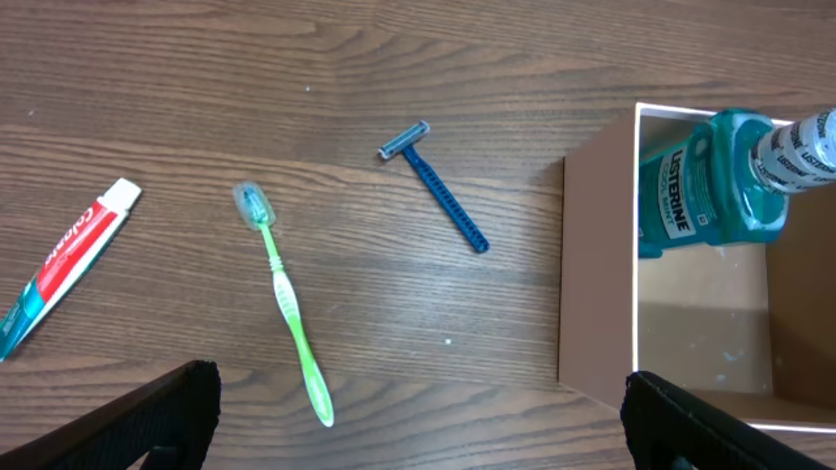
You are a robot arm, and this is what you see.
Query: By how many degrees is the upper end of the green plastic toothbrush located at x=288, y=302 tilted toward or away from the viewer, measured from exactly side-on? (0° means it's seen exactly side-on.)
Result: 3° away from the viewer
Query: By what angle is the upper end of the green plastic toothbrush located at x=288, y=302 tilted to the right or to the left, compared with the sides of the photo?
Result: 18° to the left
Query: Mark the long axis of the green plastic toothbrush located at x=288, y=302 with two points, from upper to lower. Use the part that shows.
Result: x=248, y=180 and x=329, y=427
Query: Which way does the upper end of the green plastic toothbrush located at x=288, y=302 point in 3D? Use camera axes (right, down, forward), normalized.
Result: (-0.34, -0.93, 0.10)
